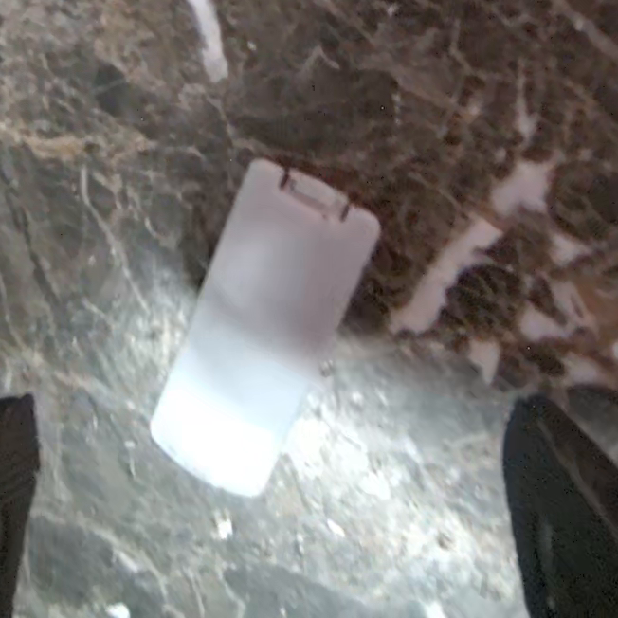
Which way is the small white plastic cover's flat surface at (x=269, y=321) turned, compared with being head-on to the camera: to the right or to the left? To the left.
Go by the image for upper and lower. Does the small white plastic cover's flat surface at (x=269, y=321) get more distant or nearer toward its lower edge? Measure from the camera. More distant.
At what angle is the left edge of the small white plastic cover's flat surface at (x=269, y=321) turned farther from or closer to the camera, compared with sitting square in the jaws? 15° farther from the camera.
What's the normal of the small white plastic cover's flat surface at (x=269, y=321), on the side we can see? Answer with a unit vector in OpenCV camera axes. [-0.20, 0.49, -0.85]
